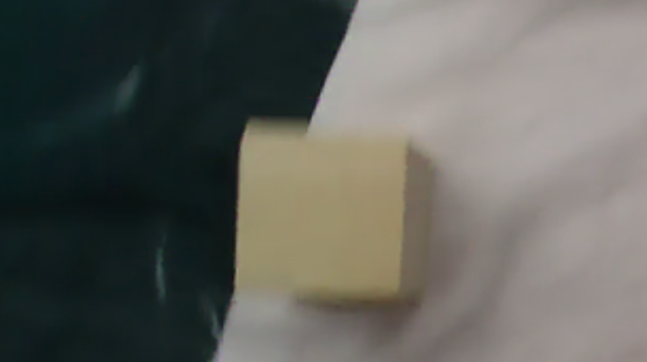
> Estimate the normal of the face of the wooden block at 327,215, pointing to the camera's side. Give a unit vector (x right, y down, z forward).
[-0.27, -0.11, -0.96]
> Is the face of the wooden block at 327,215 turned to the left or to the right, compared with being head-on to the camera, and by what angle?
15 degrees to the left
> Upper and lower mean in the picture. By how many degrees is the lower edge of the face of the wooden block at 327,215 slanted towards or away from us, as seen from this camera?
5 degrees towards us
